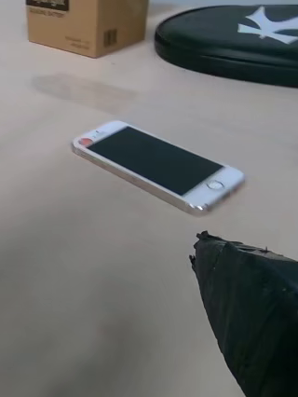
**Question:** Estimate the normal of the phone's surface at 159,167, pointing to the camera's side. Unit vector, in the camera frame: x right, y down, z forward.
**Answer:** (0.10, -0.79, -0.60)

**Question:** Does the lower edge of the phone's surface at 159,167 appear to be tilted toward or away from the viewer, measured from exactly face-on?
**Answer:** toward the viewer

